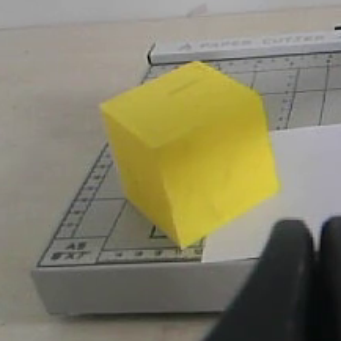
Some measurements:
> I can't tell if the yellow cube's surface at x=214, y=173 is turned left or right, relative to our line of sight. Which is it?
Right.
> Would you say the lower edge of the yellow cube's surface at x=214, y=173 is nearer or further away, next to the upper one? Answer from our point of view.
Further away.
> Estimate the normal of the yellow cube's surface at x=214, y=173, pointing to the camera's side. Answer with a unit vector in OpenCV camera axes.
(0.48, 0.43, -0.76)
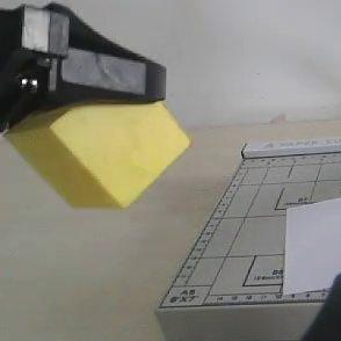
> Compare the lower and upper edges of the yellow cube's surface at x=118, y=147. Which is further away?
Upper.
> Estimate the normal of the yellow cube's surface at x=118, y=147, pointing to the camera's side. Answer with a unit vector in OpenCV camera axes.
(0.56, -0.15, -0.82)
